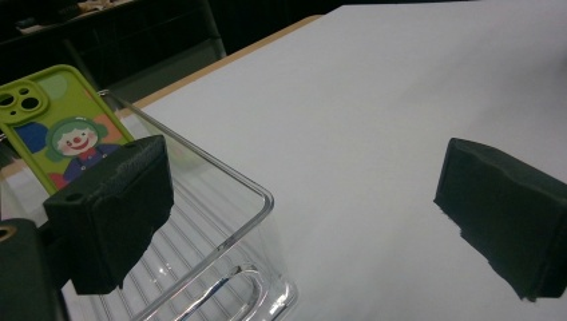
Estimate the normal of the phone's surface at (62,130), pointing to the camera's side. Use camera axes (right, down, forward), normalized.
(0.25, -0.41, -0.88)
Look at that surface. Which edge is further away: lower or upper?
upper
